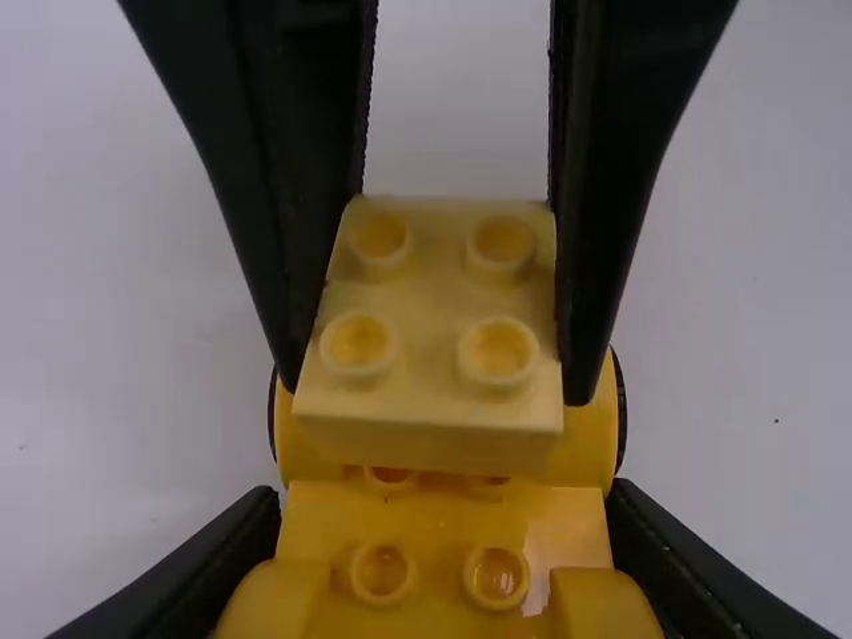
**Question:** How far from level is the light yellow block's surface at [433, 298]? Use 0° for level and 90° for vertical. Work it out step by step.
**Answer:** Normal (right, down, forward): x=-0.08, y=-0.46, z=-0.89
Up: x=-0.03, y=-0.58, z=-0.82
Result: 8°

